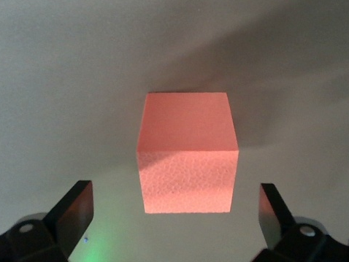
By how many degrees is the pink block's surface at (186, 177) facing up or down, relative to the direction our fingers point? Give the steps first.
Normal (right, down, forward): (-0.02, 0.64, -0.77)
Fingers: (0.07, -0.23, 0.97)
Result: down by 26°
